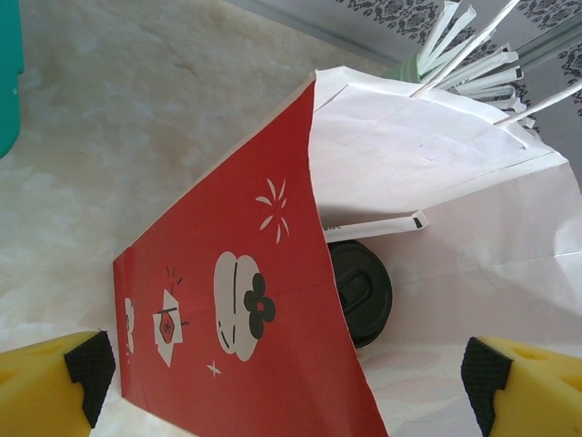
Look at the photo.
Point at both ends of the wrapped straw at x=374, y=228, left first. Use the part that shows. x=324, y=236 and x=427, y=220
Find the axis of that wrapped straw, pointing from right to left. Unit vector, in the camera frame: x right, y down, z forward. (-0.98, 0.14, -0.13)
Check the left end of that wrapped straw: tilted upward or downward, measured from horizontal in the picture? down
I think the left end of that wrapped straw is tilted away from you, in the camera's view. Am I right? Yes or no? no
